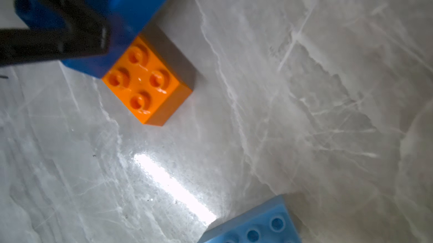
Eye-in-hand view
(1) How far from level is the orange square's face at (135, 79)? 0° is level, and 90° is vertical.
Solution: 7°
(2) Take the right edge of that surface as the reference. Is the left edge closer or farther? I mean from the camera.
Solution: farther
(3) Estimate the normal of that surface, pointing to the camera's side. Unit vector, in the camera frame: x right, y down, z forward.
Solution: (-0.19, 0.01, -0.98)
